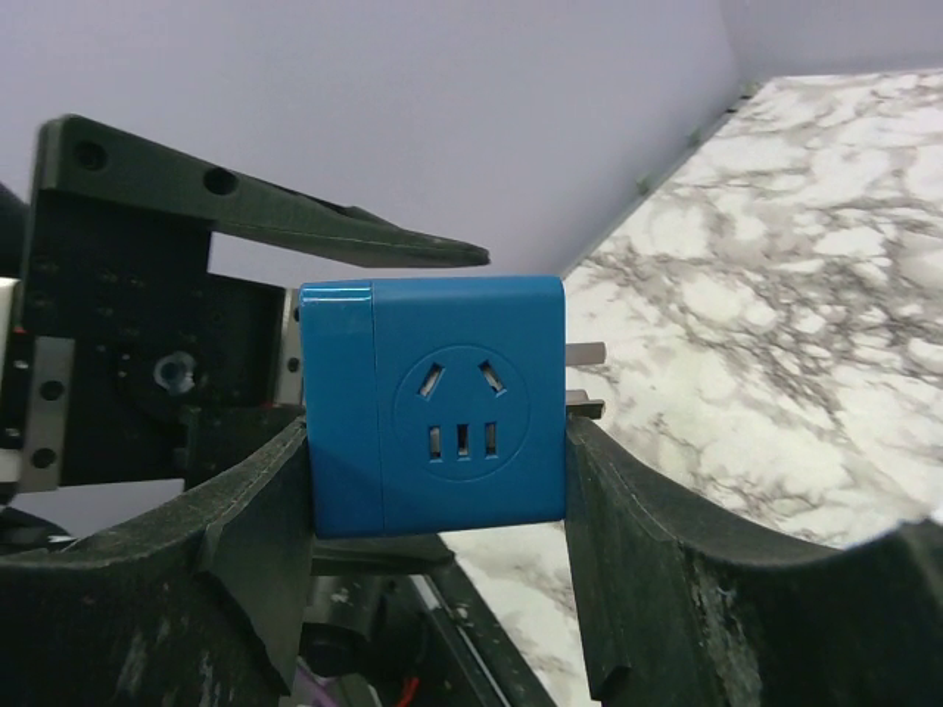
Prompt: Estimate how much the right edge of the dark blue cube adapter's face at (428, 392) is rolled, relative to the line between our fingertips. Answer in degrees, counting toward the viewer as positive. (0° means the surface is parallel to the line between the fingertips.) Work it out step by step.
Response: Normal (right, down, forward): [0.09, 0.04, -1.00]
Line between the fingertips: [1.00, -0.02, -0.02]
Result: -6

